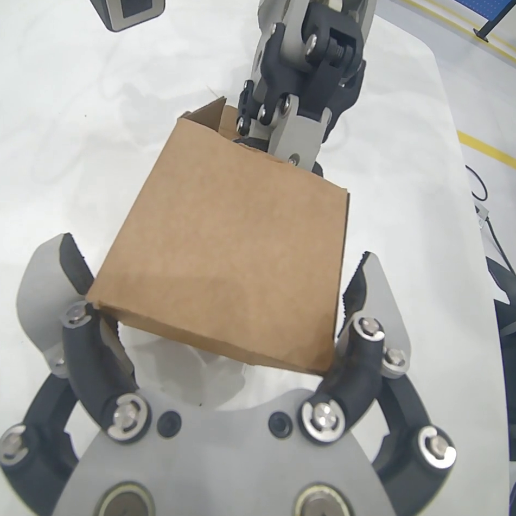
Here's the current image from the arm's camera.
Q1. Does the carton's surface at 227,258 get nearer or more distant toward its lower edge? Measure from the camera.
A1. nearer

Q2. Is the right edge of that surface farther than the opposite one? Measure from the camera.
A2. yes

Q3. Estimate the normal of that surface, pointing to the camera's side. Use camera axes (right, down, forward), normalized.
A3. (0.35, -0.33, -0.88)

